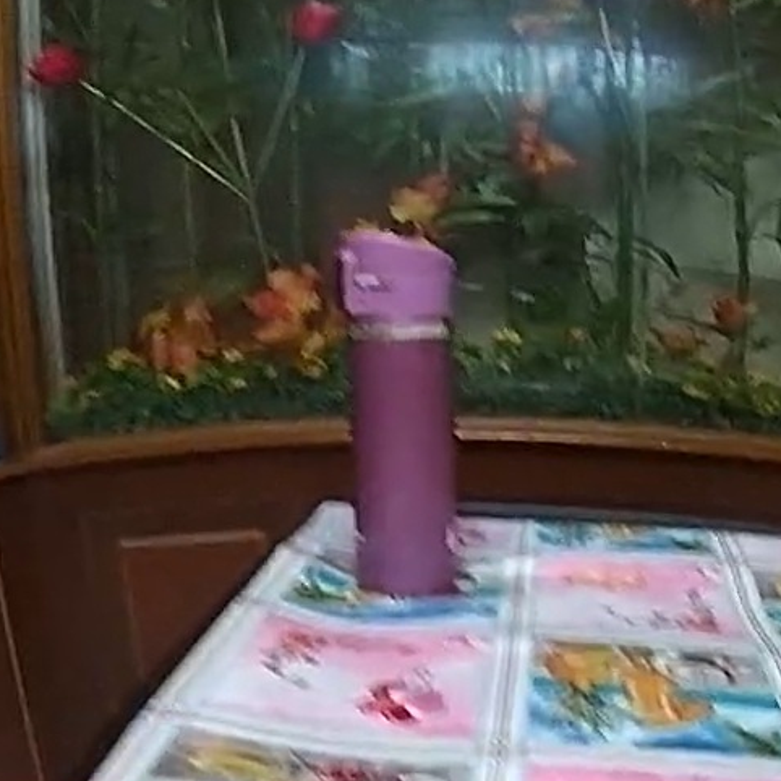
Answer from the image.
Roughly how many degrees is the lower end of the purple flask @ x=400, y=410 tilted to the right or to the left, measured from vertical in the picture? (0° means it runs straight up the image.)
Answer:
2 degrees right.
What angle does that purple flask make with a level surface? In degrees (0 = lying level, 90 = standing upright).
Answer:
86 degrees.
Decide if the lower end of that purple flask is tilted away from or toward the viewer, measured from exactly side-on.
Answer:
Away.
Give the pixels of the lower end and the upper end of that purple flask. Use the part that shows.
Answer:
x=408, y=596 and x=392, y=227
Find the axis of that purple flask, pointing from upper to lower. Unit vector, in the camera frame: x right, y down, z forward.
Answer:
x=0.04, y=0.99, z=0.13
